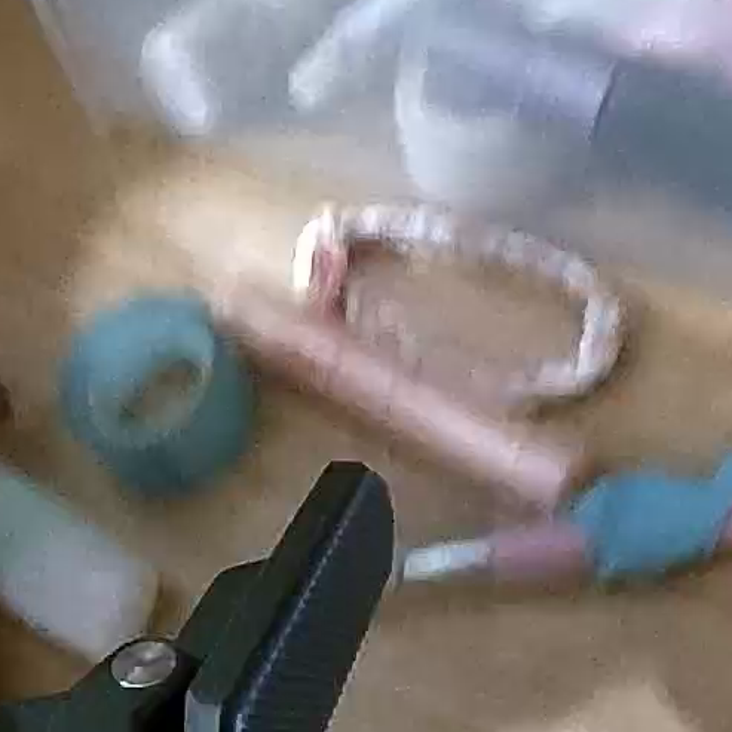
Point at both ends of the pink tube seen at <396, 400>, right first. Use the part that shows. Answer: <574, 494> and <222, 298>
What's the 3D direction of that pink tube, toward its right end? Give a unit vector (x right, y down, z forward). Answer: x=0.77, y=0.42, z=-0.49
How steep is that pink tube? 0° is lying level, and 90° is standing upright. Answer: 1 degree
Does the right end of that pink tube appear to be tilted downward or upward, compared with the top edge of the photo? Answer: down
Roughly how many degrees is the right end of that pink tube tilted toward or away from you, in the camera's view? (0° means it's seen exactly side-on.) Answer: toward by 28 degrees
